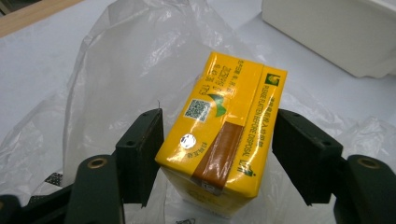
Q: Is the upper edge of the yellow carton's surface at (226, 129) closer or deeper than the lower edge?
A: Deeper
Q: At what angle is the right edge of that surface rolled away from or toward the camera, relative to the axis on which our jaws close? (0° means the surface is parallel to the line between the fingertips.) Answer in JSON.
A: {"direction": "toward", "degrees": 2}
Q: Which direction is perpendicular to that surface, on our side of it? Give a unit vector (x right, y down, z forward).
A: x=-0.04, y=-0.49, z=-0.87
